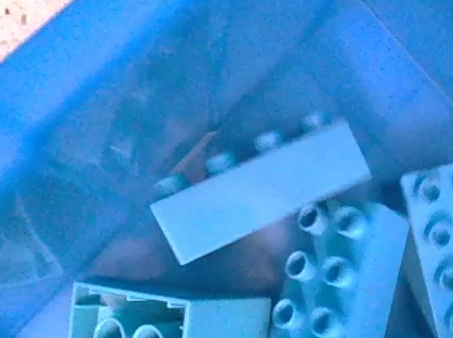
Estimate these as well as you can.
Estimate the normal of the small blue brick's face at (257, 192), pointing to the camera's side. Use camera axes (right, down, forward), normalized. (0.05, -0.08, -1.00)
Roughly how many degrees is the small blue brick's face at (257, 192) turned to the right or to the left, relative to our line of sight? 6° to the right
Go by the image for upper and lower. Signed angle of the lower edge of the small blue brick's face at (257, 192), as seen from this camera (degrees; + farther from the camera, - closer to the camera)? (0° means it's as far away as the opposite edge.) -2
